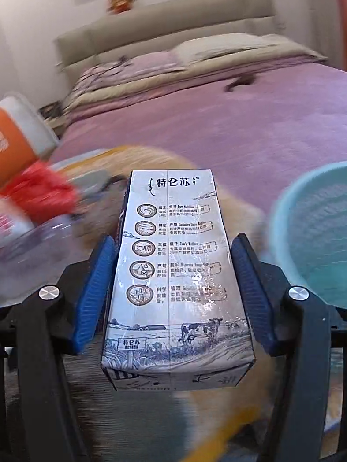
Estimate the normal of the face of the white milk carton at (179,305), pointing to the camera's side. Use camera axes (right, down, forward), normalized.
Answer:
[0.06, -0.74, -0.67]
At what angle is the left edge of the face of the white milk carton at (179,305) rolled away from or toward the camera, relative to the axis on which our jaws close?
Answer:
3 degrees toward.
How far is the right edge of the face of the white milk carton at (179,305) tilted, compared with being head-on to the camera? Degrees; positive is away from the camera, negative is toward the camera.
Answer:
5
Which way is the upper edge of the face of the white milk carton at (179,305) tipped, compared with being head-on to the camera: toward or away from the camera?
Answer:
Away.
